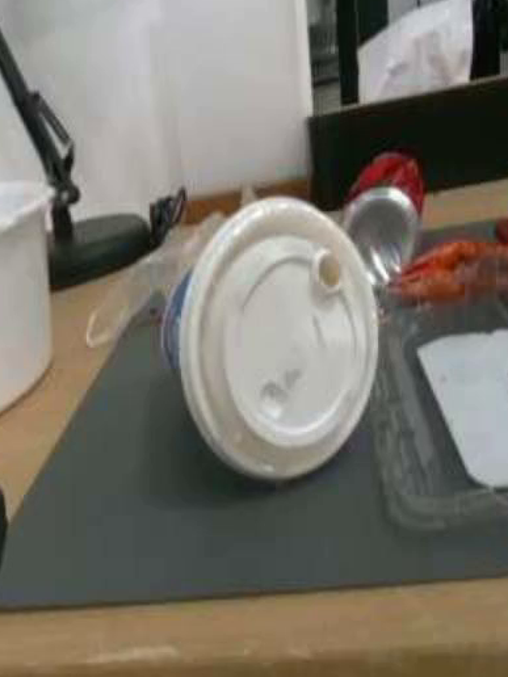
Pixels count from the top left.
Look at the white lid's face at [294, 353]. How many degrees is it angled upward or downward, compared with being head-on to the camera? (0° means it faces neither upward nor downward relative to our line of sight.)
3° downward.
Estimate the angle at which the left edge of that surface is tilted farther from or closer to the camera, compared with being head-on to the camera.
22° closer to the camera.
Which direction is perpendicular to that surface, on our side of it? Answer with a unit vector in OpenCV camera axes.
x=0.32, y=0.02, z=-0.95
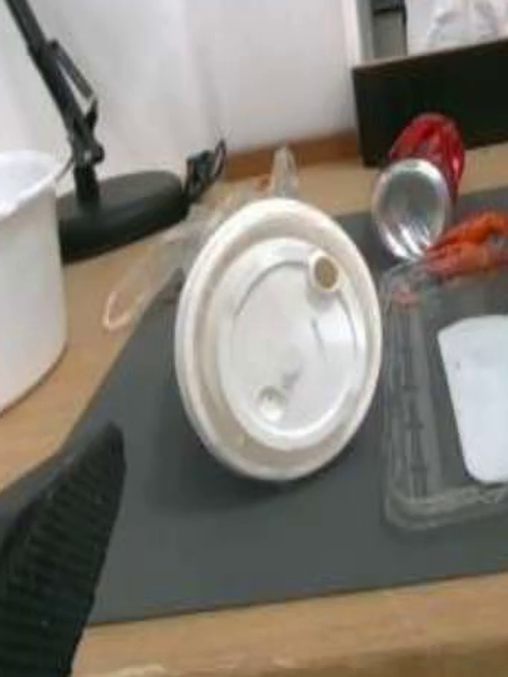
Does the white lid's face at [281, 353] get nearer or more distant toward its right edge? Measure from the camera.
More distant.
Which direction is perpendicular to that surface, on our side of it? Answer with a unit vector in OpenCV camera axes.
x=0.24, y=0.06, z=-0.97
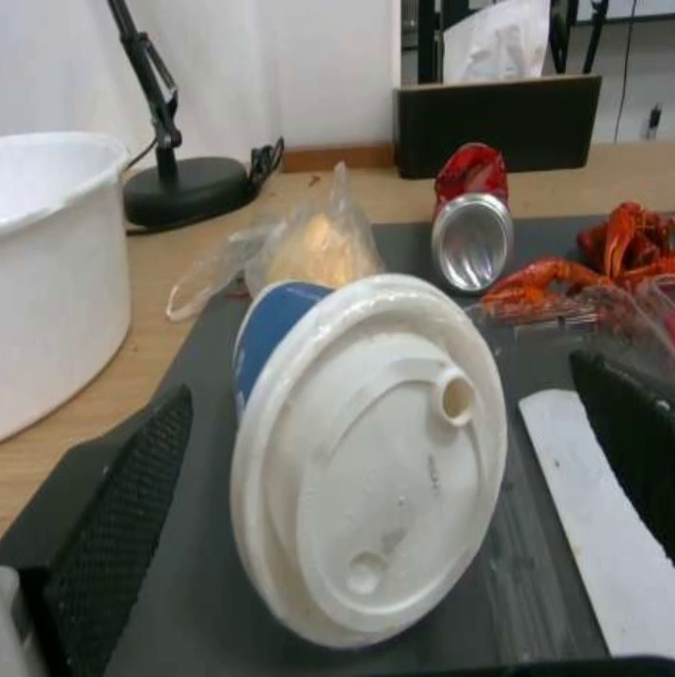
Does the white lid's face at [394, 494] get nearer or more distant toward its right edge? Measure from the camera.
More distant.
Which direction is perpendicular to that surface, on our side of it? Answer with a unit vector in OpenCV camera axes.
x=0.32, y=0.20, z=-0.93
